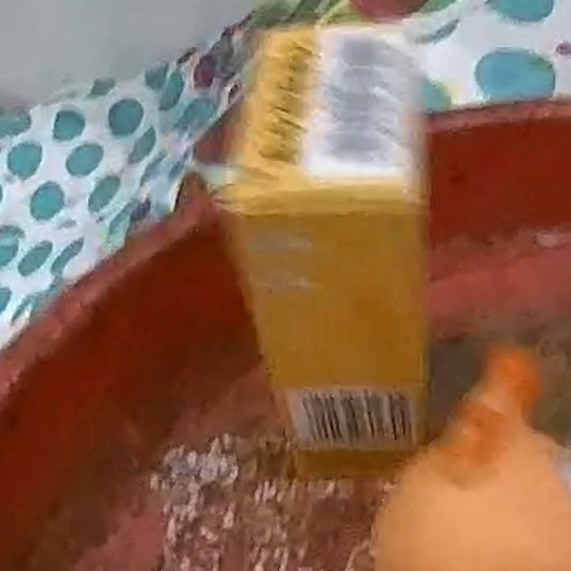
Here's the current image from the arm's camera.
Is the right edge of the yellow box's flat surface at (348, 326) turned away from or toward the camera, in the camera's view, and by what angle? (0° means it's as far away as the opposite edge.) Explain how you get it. Normal (right, down, forward): x=-0.07, y=0.74, z=-0.67
Result: 2° toward the camera
